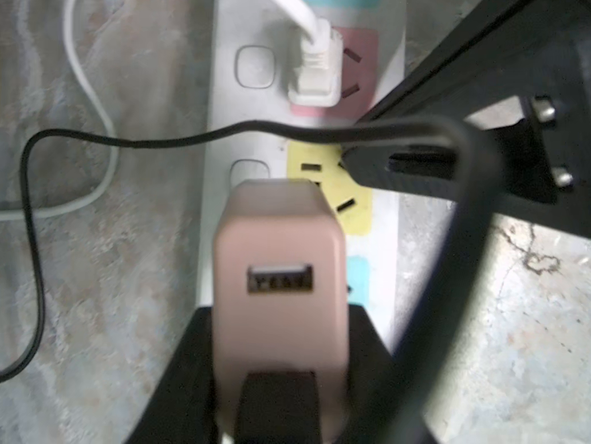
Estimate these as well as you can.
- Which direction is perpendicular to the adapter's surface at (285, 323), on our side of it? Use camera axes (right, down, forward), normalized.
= (0.09, 0.20, -0.98)
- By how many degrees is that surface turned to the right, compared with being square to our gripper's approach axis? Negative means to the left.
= 4
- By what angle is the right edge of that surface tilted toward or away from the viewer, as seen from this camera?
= 4 deg away from the viewer.
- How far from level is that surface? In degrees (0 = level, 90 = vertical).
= 3 deg.
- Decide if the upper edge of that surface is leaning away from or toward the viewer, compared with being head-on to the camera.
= Toward the viewer.
